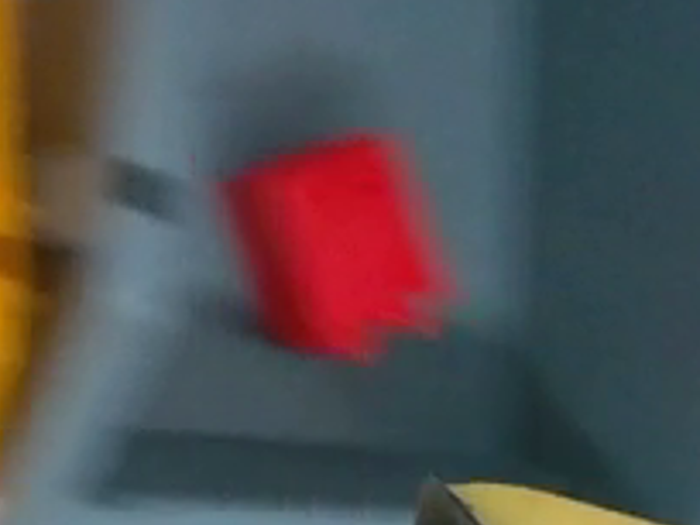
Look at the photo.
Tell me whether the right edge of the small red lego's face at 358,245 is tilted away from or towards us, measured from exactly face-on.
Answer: away
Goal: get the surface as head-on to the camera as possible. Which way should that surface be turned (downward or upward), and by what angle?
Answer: turn it down by 3 degrees
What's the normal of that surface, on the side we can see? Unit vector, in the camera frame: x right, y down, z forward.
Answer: (0.46, -0.03, -0.89)
